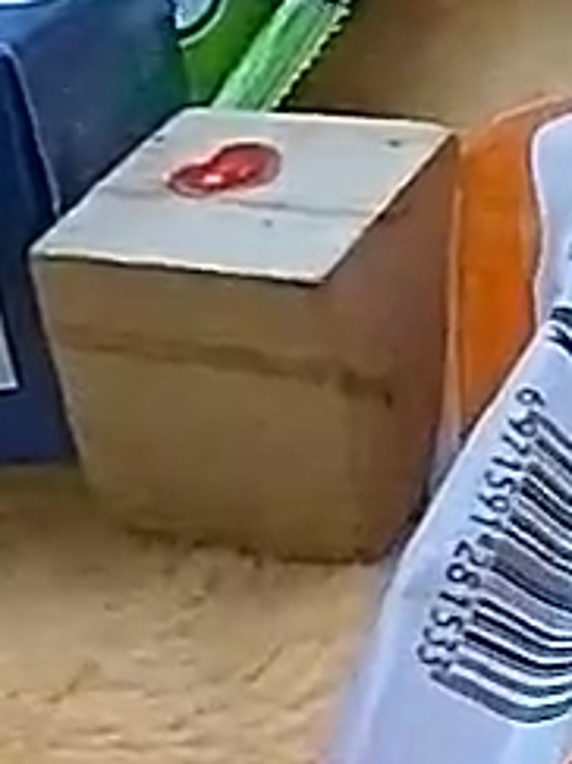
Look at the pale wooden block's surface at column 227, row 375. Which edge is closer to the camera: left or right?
Right
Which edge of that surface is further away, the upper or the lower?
Lower
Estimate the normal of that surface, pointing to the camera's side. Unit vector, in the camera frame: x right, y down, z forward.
[-0.42, 0.38, -0.82]
